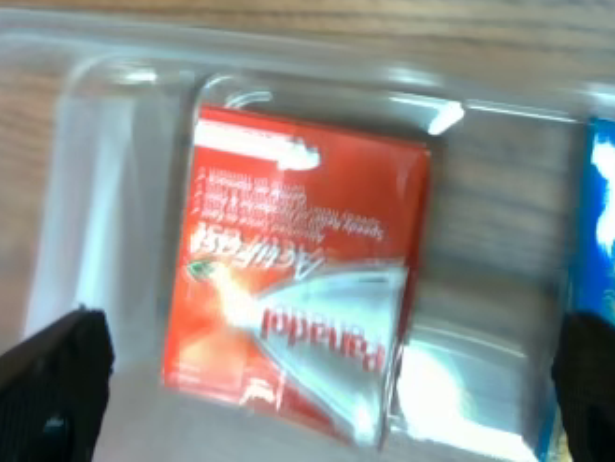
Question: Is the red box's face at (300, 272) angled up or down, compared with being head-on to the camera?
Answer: Down.

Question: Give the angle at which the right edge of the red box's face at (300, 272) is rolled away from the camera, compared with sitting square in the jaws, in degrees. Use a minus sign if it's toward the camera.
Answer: -15

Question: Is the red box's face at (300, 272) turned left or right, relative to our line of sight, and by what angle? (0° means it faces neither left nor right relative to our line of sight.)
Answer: 18° left.

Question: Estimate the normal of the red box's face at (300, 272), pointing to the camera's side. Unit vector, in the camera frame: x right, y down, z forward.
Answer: x=-0.29, y=0.21, z=-0.93

